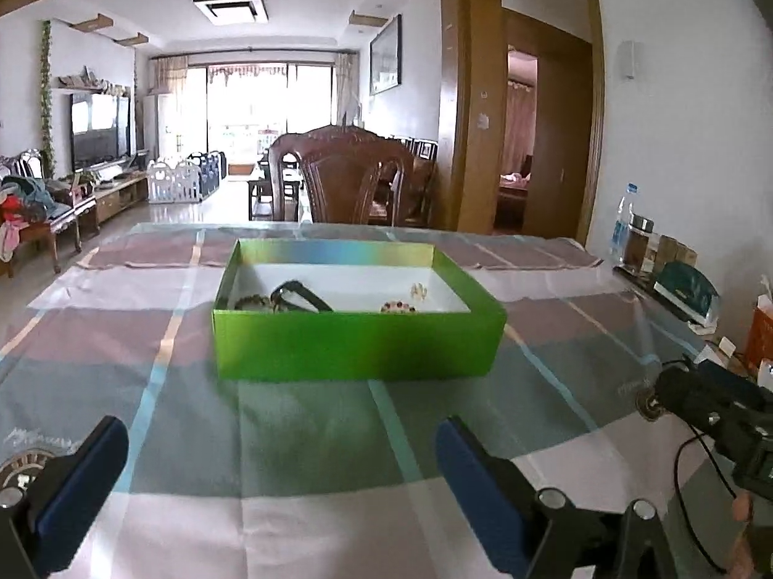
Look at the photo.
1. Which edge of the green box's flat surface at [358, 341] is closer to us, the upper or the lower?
the upper edge
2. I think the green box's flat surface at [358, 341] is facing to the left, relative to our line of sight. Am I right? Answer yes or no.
no
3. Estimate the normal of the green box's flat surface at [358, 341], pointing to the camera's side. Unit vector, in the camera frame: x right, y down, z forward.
x=0.25, y=0.43, z=-0.87
